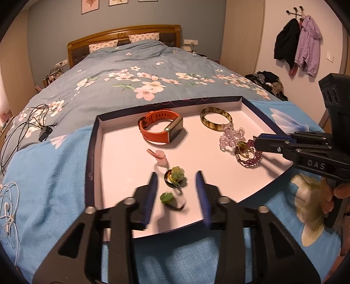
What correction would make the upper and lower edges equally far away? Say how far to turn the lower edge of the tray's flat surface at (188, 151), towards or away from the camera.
Turn it away from the camera by 41°.

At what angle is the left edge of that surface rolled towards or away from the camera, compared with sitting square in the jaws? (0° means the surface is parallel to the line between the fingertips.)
Towards by 2°.

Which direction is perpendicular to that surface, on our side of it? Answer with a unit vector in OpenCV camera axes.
x=0.04, y=-0.70, z=-0.72

